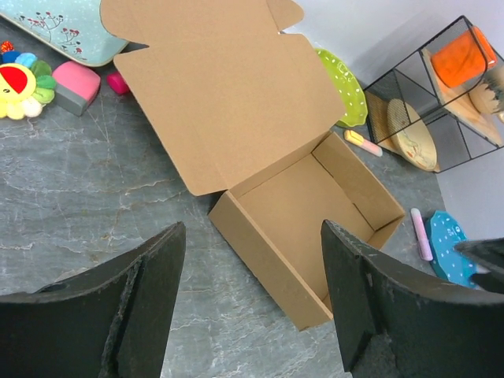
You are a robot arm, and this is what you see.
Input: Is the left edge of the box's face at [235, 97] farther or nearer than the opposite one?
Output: Nearer
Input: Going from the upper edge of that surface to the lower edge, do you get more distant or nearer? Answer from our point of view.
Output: Nearer
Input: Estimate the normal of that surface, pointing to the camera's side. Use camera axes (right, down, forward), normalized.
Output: [0.57, -0.24, -0.79]
